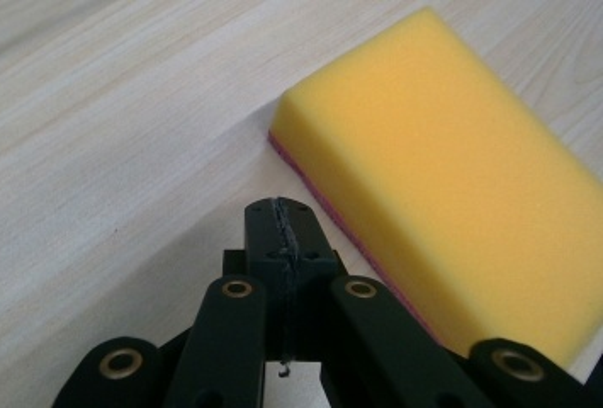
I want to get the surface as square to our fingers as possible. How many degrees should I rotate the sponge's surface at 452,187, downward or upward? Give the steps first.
Normal (right, down, forward): [0.29, -0.28, -0.91]
Fingers: [-0.15, -0.30, 0.94]
Result: Turn it down by 34 deg.
